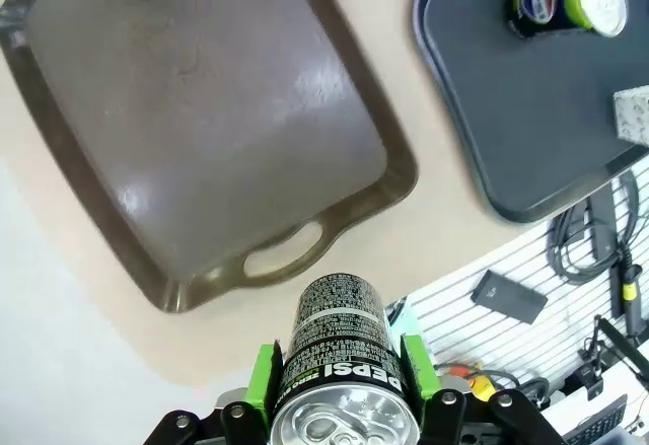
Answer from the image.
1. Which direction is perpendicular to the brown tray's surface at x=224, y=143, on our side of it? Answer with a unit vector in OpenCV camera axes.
[0.05, 0.36, -0.93]
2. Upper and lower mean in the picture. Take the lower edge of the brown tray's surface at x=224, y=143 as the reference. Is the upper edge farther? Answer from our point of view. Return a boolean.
false
